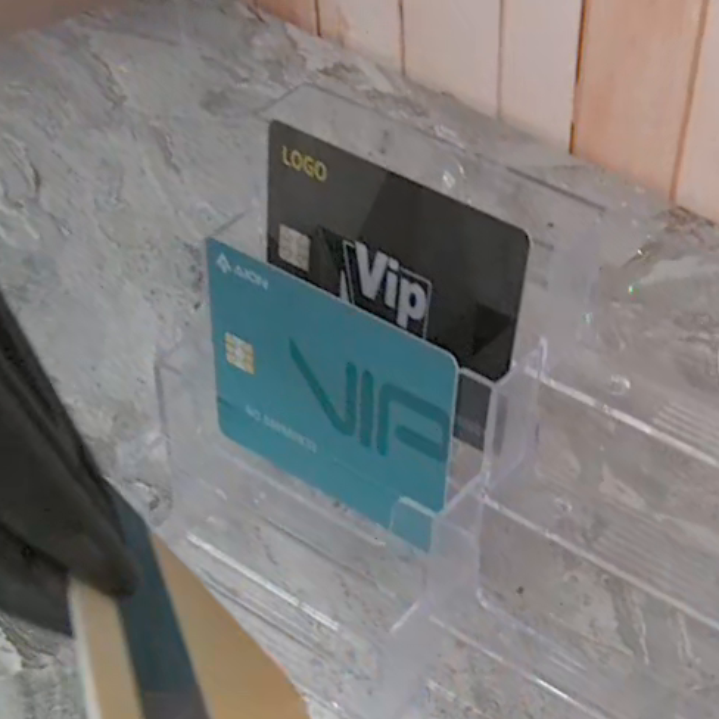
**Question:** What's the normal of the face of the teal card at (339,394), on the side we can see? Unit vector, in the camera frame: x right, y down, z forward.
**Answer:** x=-0.67, y=0.27, z=-0.69

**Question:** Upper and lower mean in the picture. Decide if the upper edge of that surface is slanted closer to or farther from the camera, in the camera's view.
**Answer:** Closer

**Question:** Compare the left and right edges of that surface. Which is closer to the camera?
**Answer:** Right

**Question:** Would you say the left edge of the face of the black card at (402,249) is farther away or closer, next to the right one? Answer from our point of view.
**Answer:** Farther away

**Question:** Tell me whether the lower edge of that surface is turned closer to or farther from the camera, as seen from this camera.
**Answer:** Farther

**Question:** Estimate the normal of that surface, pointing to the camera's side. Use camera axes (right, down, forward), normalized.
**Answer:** x=-0.65, y=0.21, z=-0.73

